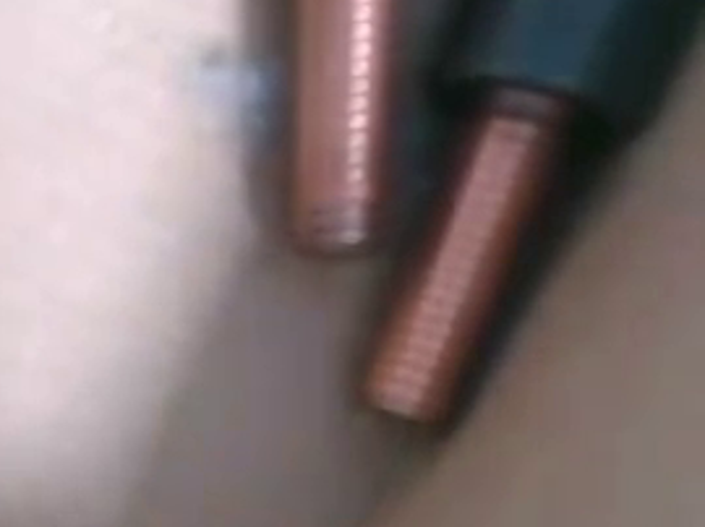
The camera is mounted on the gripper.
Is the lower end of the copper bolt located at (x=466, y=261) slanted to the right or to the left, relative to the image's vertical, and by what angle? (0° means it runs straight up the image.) 25° left
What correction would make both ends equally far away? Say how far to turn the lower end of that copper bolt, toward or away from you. turn it 8° away from me
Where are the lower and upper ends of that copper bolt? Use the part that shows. (x=394, y=413) and (x=543, y=94)
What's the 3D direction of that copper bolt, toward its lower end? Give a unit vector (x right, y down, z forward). (-0.37, 0.92, -0.11)
